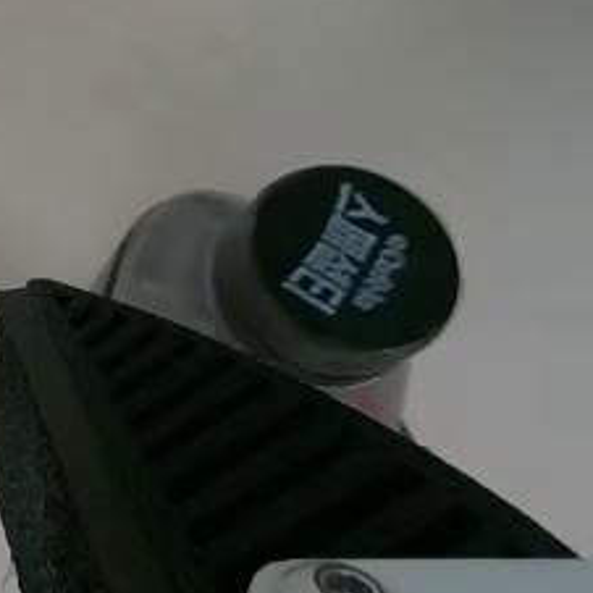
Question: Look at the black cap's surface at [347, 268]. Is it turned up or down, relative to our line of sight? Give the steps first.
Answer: Normal (right, down, forward): x=0.38, y=-0.35, z=-0.85
Result: Up

